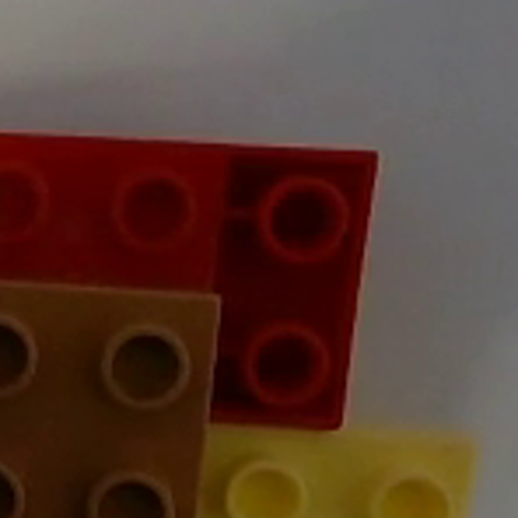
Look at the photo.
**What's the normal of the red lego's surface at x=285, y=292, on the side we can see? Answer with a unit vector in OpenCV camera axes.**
[0.17, 0.00, -0.99]

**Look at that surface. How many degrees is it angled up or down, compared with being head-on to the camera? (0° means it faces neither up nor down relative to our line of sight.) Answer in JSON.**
{"direction": "down", "degrees": 1}

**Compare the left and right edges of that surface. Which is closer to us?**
Left.

